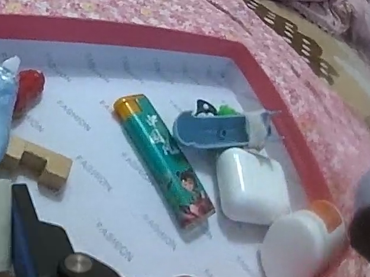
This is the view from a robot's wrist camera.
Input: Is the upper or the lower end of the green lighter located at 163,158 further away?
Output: Upper.
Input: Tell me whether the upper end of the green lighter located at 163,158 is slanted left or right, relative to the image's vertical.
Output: Left.
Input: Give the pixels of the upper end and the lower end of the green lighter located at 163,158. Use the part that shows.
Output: 123,94 and 198,223
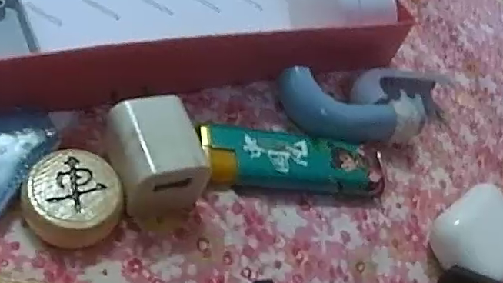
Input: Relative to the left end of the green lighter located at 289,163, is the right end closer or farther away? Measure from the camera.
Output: Farther away.
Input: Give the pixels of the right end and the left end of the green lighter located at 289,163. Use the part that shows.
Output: 384,173 and 193,154
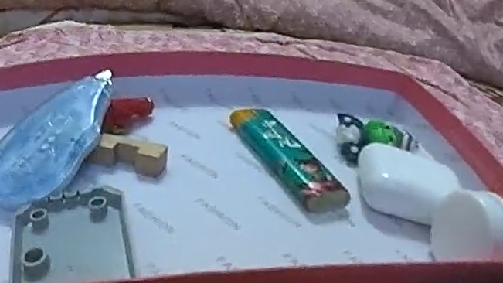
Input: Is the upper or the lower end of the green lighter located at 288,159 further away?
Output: Upper.
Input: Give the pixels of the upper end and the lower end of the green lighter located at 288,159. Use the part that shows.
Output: 237,106 and 335,214
